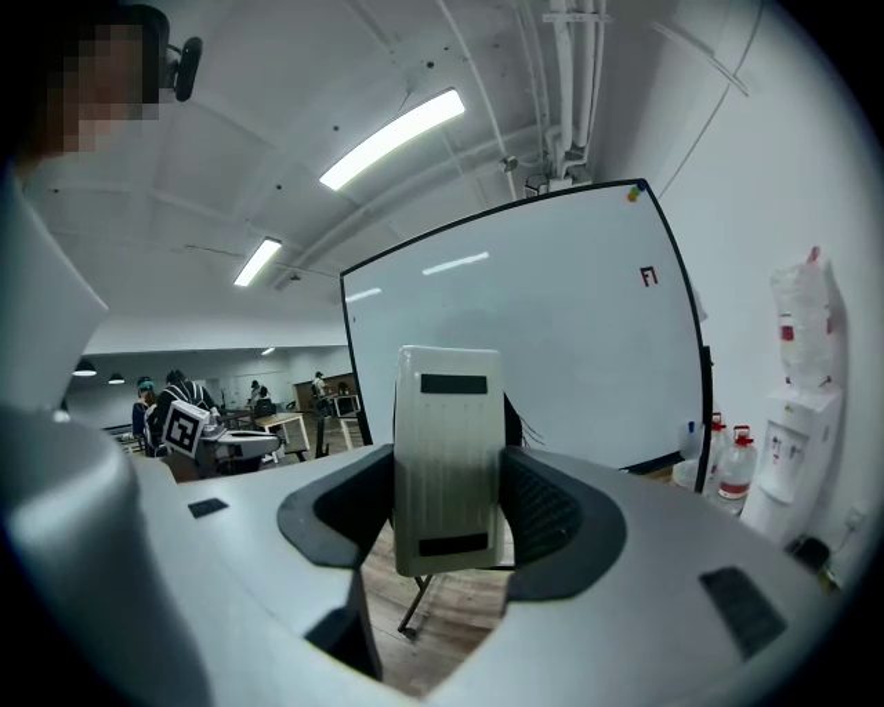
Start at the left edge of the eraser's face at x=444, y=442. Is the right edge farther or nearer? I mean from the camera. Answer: farther
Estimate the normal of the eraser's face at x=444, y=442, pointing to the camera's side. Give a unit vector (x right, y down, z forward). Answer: (0.16, -0.16, -0.97)
